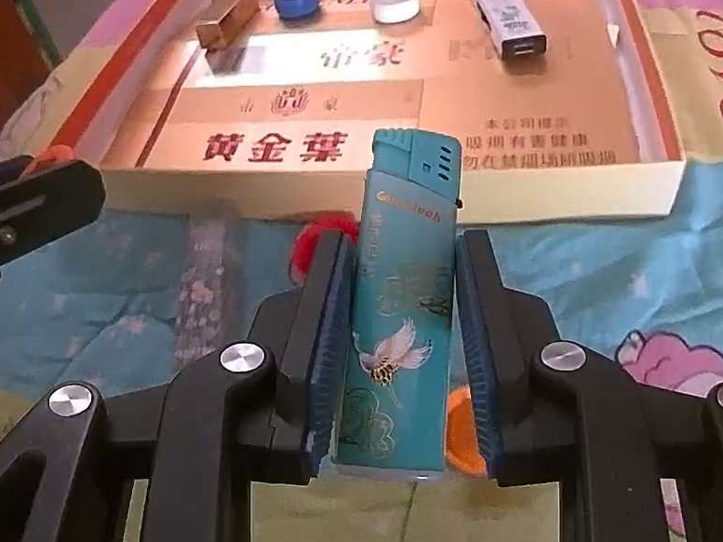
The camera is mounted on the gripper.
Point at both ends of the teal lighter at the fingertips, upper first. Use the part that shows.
(417, 129) and (391, 473)
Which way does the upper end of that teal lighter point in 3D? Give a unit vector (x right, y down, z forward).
x=0.11, y=-0.94, z=0.34
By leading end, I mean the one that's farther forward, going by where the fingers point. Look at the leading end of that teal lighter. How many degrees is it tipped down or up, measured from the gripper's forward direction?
Up by 38 degrees
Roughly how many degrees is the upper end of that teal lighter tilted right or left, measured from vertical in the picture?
Right by 4 degrees
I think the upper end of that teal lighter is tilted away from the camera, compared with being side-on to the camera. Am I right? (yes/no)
Yes
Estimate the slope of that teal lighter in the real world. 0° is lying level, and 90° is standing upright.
12 degrees
